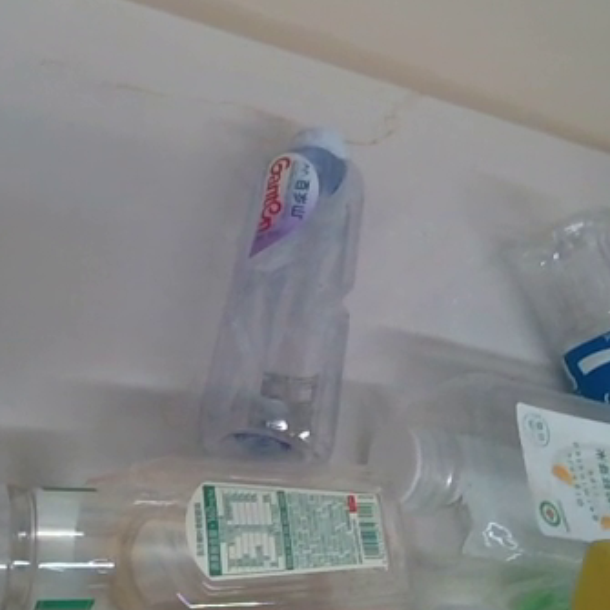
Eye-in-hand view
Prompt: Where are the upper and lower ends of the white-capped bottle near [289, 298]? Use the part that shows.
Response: [323, 129] and [256, 465]

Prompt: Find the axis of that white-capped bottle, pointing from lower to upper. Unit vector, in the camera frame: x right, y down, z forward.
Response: [0.16, -0.85, 0.51]

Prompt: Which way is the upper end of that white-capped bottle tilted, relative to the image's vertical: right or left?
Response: Right

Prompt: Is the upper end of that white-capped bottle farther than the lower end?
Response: Yes

